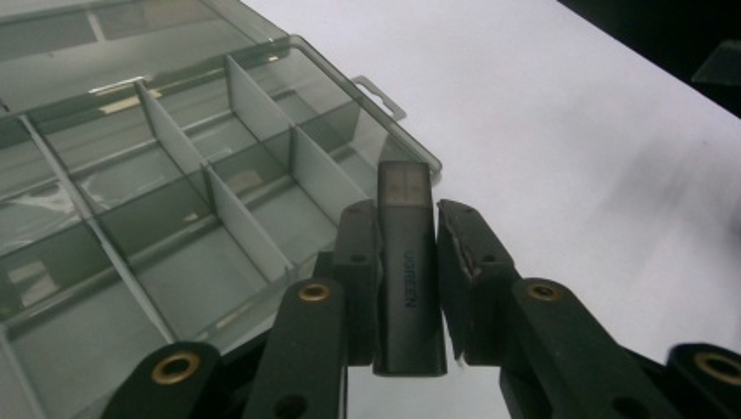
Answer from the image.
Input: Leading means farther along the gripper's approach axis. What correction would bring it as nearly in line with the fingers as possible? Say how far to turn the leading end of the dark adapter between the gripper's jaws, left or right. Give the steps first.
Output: Ends: upper (405, 160); lower (414, 376)
Axis, lower to upper (right, down, forward): x=0.03, y=-0.79, z=0.62
Fingers: x=0.00, y=-0.30, z=0.95
Result: turn it left by 2 degrees
